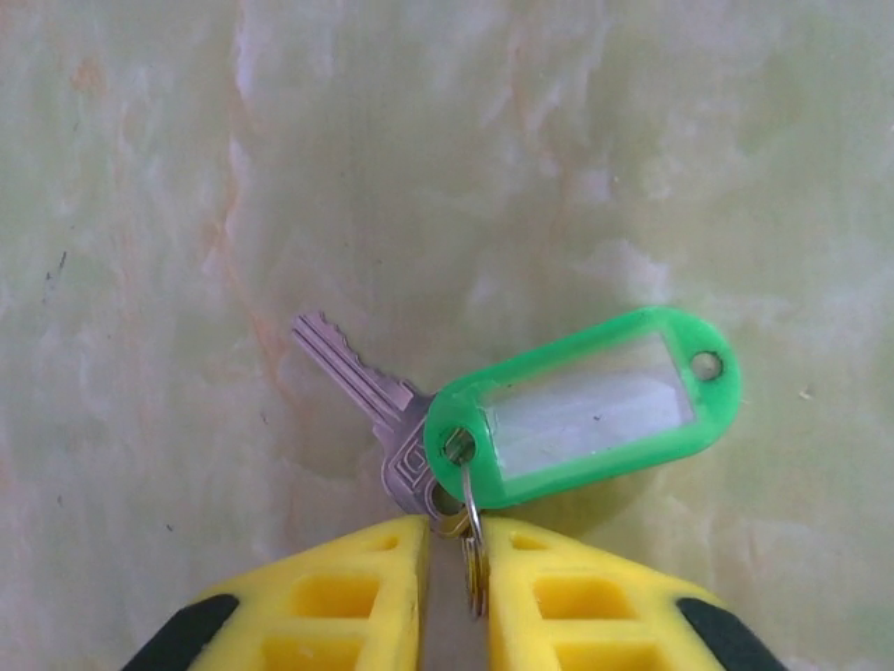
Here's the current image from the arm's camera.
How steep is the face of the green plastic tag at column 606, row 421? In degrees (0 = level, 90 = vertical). 15 deg
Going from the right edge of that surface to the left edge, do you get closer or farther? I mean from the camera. farther
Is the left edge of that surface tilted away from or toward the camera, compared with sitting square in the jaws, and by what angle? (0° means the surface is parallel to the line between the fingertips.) 23 deg away
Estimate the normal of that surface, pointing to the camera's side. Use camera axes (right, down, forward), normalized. [-0.41, -0.22, -0.88]
